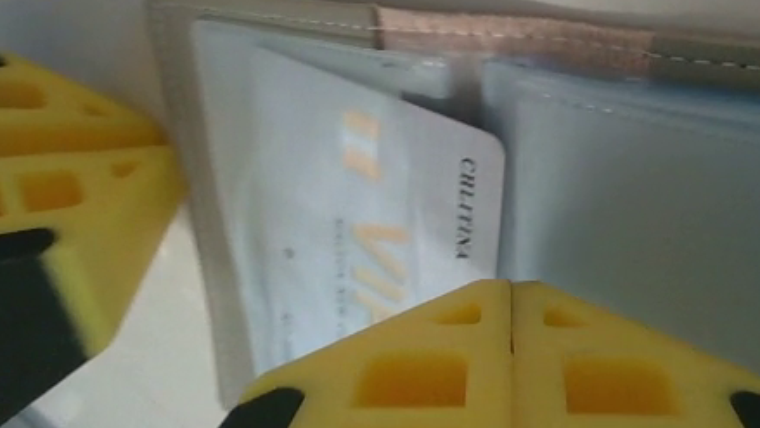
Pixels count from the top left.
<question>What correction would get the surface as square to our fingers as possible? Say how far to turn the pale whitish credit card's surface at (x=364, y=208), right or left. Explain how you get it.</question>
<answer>Normal (right, down, forward): [-0.62, 0.44, -0.65]
Fingers: [0.16, -0.62, 0.77]
Result: Turn it 29 degrees right.</answer>
